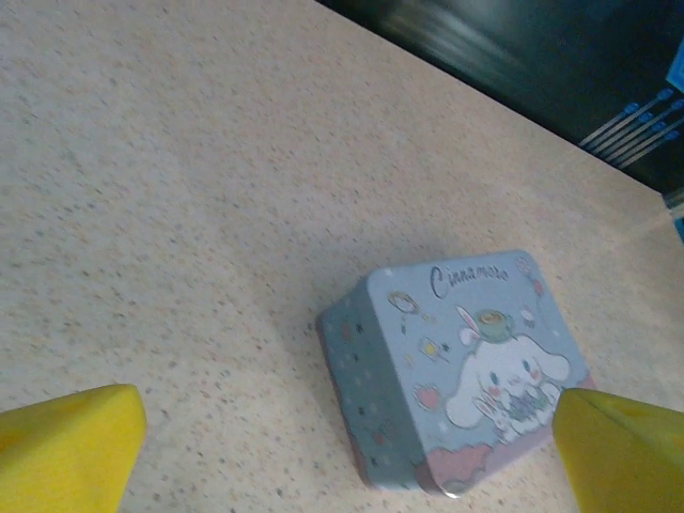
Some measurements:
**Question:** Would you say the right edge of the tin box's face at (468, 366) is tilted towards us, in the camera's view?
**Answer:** no

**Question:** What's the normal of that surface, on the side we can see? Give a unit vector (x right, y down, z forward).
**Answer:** [0.47, -0.43, -0.77]

